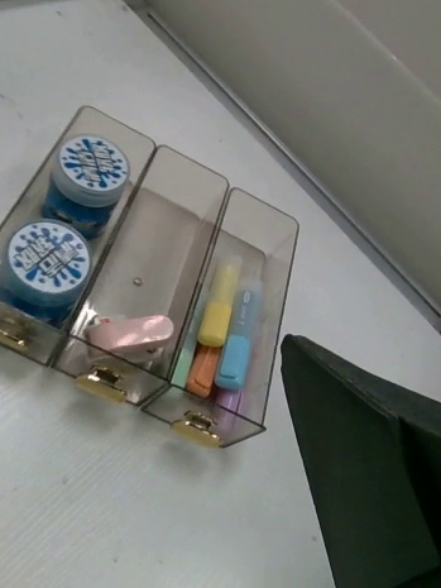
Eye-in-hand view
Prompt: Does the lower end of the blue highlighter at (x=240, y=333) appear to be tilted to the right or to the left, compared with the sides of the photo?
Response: to the left

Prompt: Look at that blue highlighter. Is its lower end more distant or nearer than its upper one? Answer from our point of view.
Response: nearer

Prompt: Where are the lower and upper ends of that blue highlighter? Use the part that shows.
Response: (x=228, y=389) and (x=252, y=277)

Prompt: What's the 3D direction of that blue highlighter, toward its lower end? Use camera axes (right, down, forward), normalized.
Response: (-0.19, 0.72, -0.67)

